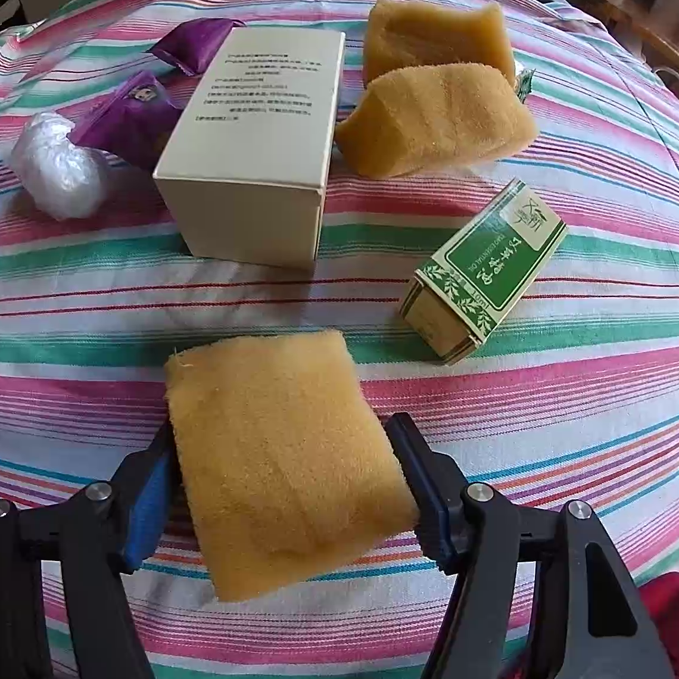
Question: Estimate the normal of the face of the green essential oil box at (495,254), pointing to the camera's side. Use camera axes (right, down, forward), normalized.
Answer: (0.05, -0.31, -0.95)

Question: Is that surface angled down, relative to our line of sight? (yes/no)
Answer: no

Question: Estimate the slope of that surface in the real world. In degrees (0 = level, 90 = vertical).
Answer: 4 deg

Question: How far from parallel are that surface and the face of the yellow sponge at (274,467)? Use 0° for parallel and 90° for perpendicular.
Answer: 8 deg

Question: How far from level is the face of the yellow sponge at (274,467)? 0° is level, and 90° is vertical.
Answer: 12 deg

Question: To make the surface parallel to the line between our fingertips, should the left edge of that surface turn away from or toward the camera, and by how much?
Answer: turn it toward the camera by 3 deg

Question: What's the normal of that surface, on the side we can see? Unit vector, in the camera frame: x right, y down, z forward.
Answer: (0.09, -0.44, -0.90)

